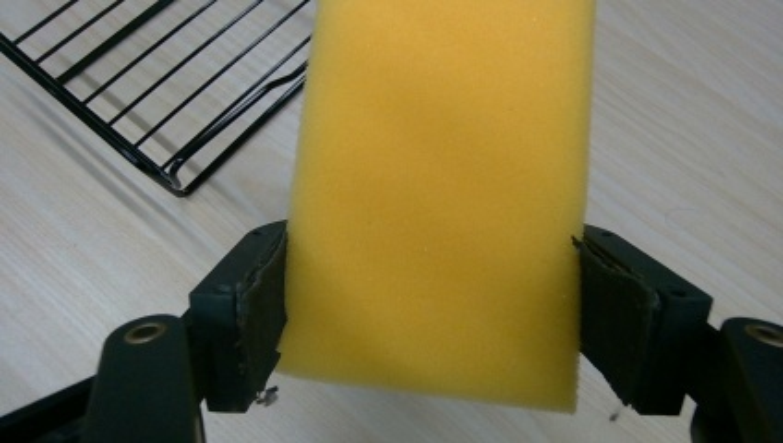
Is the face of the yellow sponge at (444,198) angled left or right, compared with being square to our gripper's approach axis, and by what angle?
left by 3°
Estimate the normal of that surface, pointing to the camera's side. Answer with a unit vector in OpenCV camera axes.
[-0.05, -0.04, -1.00]
